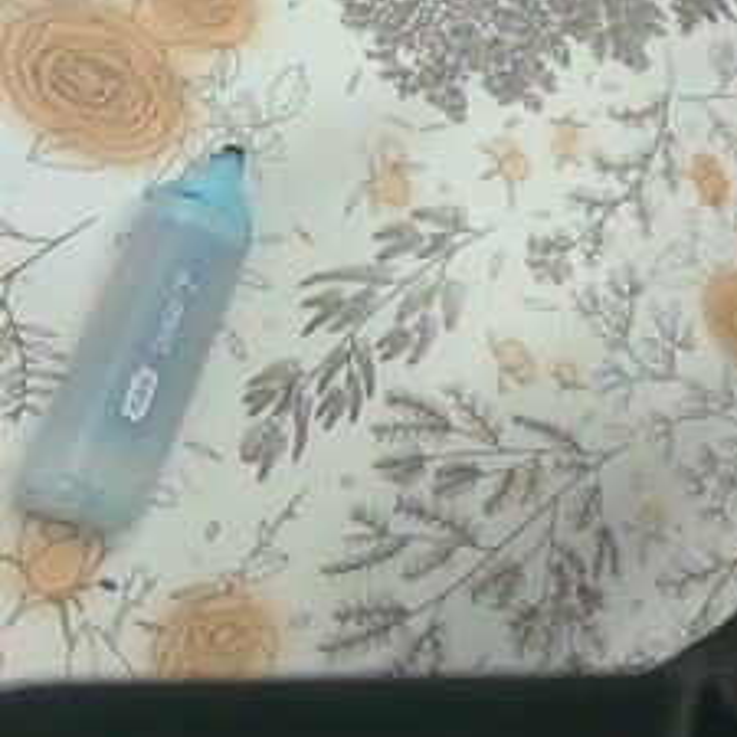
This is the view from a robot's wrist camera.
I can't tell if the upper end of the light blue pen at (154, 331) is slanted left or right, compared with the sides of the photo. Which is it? right
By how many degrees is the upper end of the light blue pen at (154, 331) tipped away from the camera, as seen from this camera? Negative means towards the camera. 25
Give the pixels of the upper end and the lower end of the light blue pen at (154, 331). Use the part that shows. (232, 147) and (71, 528)
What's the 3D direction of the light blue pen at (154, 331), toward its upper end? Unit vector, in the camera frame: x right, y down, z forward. [0.24, -0.87, 0.43]
